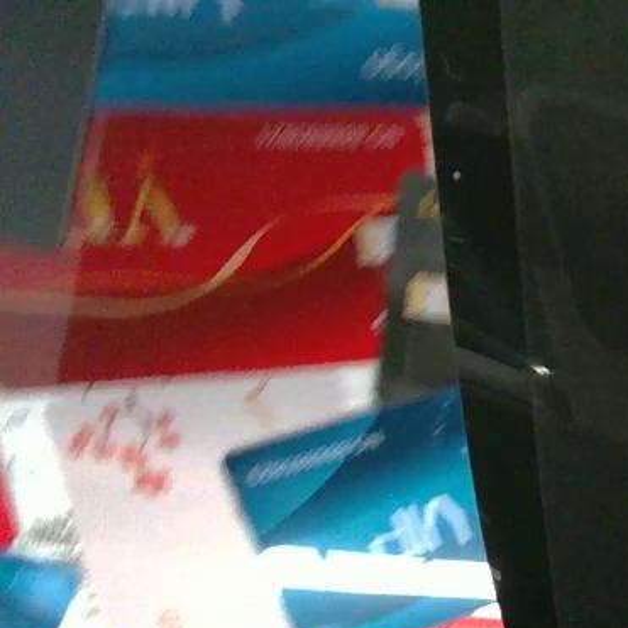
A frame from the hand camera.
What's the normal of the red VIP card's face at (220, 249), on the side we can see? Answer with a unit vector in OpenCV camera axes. (-0.17, 0.02, -0.99)
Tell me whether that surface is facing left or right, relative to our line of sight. Left.
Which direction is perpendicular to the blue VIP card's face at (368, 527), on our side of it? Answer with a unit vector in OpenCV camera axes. (-0.17, 0.02, -0.98)
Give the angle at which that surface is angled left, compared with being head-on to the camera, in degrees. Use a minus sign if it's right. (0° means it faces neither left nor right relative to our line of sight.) 6
